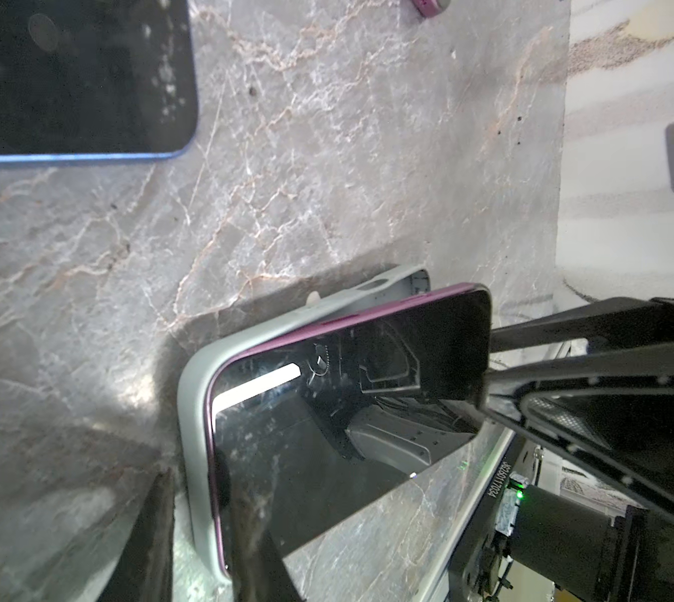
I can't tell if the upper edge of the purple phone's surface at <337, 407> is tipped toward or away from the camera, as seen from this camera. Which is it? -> Toward.
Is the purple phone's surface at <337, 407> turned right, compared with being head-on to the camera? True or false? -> True.
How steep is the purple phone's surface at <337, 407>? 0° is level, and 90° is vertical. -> 8°.
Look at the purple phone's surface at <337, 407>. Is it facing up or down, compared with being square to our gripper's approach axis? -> Up.
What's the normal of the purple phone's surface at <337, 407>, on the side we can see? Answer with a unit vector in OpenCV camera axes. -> (0.75, 0.13, -0.65)
